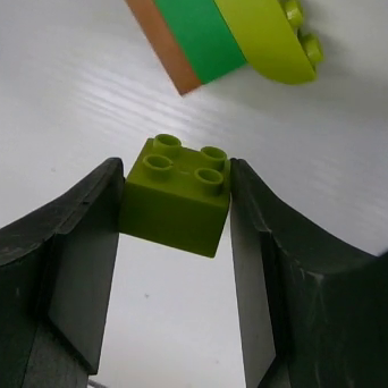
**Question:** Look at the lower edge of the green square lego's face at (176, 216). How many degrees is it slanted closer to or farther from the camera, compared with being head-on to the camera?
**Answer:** 38° farther from the camera

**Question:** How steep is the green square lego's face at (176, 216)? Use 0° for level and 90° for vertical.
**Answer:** 7°

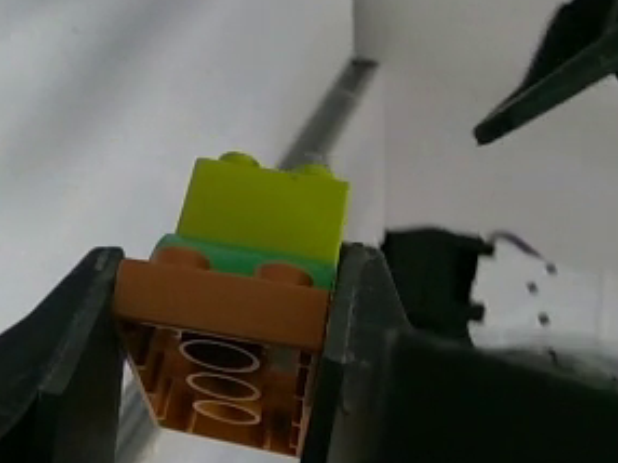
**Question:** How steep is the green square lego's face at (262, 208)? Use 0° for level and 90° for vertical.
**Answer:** 72°

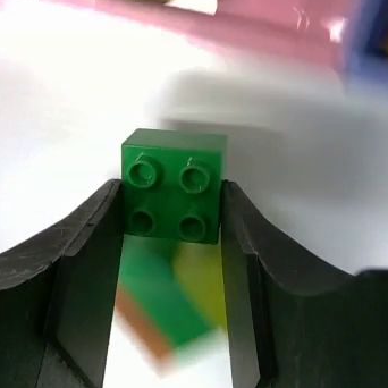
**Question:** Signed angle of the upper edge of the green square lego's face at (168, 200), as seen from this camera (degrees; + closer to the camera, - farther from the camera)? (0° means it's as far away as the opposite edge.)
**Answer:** 23

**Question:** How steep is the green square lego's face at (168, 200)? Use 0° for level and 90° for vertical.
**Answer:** 1°

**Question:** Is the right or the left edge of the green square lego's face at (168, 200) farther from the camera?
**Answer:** the left edge

